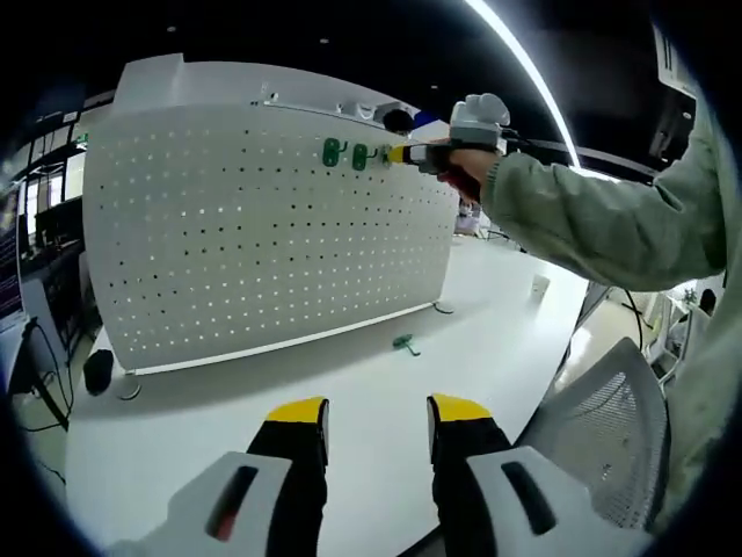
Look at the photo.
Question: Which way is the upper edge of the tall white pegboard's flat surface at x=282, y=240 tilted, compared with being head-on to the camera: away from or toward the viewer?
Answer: toward the viewer

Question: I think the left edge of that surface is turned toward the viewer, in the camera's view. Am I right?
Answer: yes

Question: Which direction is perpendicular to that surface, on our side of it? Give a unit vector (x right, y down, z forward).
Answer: [0.59, 0.34, -0.73]

